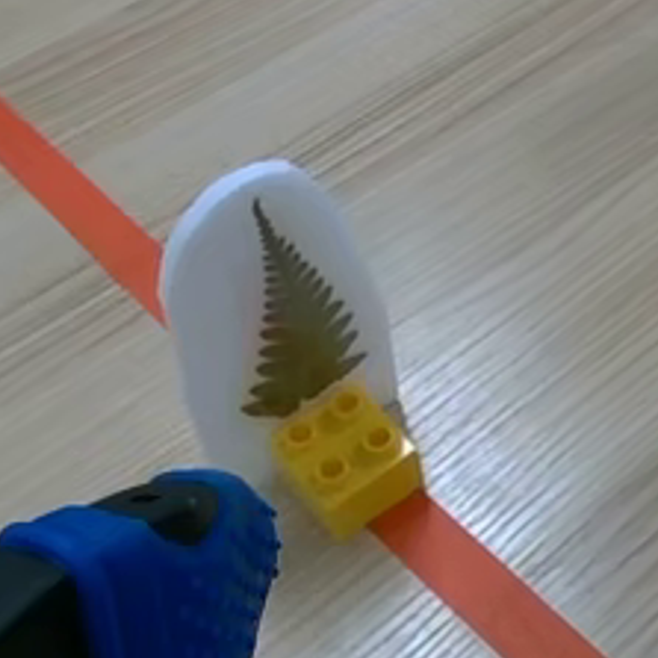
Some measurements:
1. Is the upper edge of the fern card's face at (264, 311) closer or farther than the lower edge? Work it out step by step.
Normal (right, down, forward): x=0.45, y=0.54, z=-0.71
Result: Closer.
